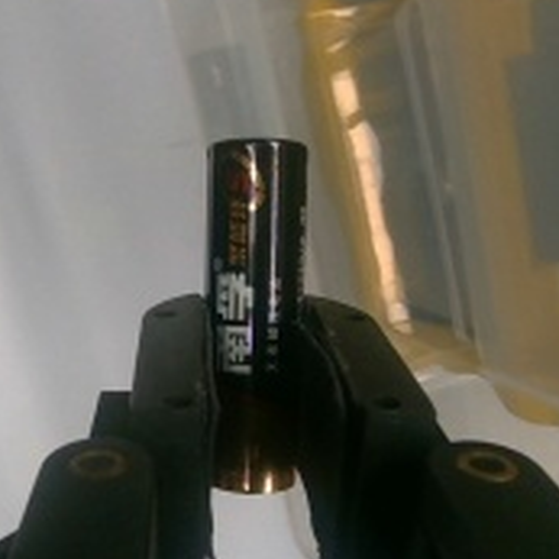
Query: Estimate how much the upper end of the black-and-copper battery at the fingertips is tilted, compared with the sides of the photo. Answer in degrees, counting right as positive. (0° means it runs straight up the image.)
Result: 2
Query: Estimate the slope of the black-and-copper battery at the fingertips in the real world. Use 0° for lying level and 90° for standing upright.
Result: 2°
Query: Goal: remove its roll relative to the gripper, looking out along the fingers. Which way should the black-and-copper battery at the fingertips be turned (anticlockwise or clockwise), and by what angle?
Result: turn it anticlockwise by 1°
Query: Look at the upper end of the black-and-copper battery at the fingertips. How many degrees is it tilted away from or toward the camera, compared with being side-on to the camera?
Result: toward by 7°
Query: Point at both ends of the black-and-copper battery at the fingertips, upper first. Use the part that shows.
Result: (x=261, y=140) and (x=251, y=492)
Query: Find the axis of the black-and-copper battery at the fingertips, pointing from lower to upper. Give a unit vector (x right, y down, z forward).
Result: (0.03, -1.00, -0.06)
